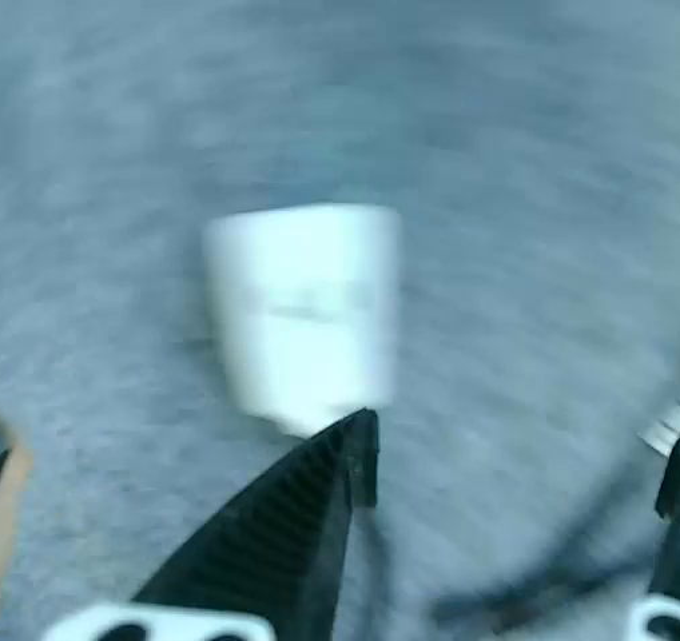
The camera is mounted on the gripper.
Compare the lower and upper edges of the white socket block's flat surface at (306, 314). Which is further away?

the lower edge

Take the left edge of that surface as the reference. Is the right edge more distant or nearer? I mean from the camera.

nearer

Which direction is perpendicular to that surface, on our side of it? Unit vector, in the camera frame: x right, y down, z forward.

[-0.11, 0.22, -0.97]

